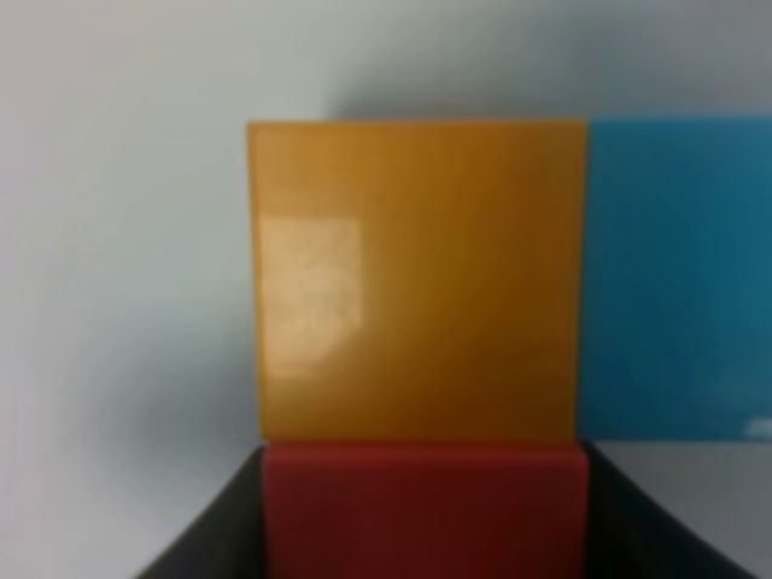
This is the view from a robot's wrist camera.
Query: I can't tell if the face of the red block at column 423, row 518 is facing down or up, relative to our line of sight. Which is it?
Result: Down
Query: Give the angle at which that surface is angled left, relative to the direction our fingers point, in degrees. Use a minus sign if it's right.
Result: 3
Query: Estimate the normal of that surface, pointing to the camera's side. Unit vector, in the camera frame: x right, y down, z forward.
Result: [-0.02, 0.19, -0.98]
